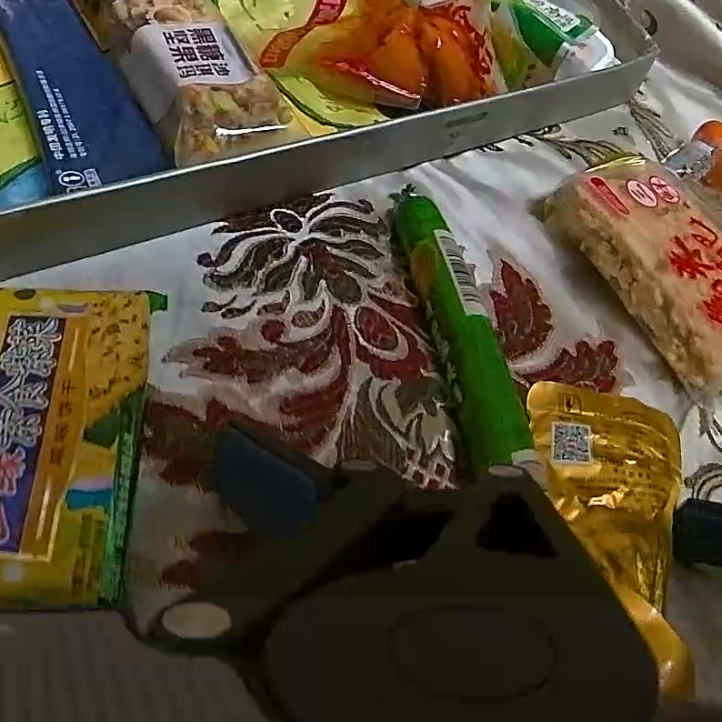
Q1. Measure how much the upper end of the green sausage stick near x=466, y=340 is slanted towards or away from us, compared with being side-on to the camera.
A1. 35° away from us.

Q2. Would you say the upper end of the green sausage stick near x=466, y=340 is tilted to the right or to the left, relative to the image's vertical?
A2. To the left.

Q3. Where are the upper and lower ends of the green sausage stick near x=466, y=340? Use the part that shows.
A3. x=406, y=188 and x=510, y=496

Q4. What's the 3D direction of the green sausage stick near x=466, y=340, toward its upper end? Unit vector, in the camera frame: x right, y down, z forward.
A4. [-0.21, -0.80, 0.56]

